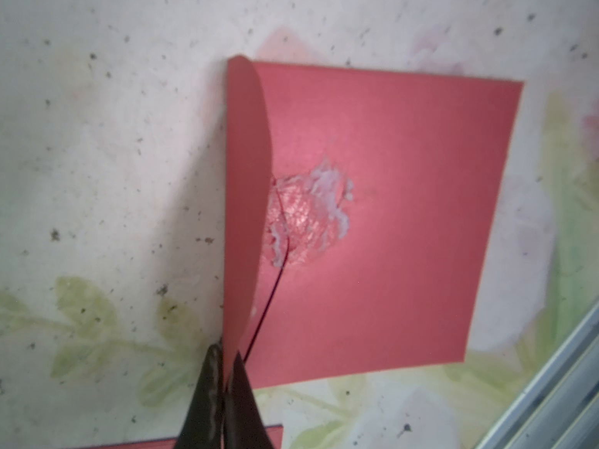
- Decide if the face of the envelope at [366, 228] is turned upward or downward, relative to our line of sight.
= down
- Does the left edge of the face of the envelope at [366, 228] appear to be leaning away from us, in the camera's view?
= nope
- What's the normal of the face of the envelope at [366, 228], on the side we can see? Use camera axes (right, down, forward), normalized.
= (0.43, 0.23, -0.87)
